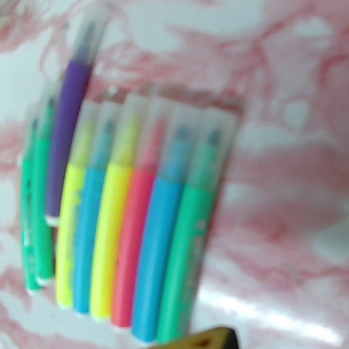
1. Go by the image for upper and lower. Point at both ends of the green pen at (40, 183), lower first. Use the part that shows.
(45, 285) and (51, 82)
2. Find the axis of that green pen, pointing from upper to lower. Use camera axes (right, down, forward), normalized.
x=-0.11, y=0.99, z=0.13
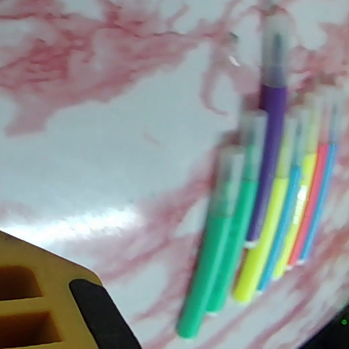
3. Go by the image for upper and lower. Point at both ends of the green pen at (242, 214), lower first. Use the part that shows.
(213, 313) and (258, 110)
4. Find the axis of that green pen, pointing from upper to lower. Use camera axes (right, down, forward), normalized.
x=-0.06, y=0.93, z=0.36
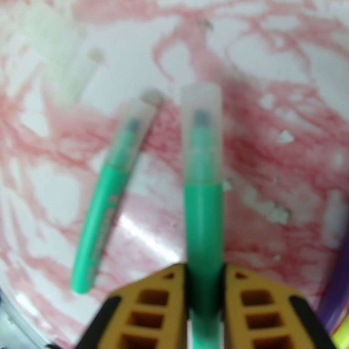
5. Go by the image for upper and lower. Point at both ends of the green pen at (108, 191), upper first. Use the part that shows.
(152, 90) and (78, 293)
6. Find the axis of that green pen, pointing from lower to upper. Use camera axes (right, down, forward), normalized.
x=0.41, y=-0.90, z=-0.12
